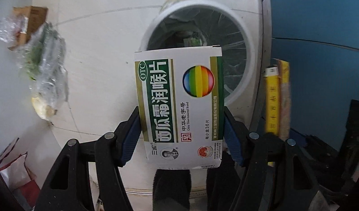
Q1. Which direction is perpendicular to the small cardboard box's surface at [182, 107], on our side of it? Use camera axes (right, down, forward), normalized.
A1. (-0.09, 0.26, -0.96)

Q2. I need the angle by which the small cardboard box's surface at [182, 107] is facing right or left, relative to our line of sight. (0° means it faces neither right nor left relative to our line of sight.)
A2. Left by 4 deg

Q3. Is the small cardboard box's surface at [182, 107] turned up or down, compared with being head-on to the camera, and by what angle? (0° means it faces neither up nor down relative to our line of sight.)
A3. Down by 16 deg

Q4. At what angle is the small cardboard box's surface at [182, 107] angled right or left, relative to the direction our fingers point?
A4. Left by 6 deg

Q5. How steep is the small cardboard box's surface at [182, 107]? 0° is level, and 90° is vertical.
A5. 16 deg

